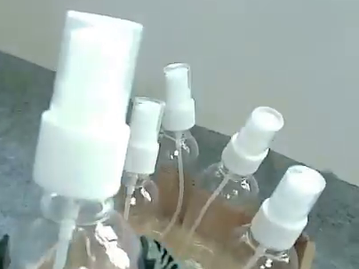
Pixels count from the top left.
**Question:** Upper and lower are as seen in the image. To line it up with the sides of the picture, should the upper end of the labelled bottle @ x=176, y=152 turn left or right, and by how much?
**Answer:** turn it left by 2 deg

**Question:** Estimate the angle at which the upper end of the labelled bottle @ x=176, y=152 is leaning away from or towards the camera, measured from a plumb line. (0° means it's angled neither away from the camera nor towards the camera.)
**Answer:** towards by 1 deg

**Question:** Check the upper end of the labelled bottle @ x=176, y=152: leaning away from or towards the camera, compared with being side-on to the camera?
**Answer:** towards

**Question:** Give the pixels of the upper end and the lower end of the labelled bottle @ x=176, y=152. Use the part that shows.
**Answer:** x=179, y=63 and x=173, y=238

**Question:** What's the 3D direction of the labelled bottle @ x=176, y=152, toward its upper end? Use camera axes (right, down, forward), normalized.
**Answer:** [0.02, -0.83, -0.55]

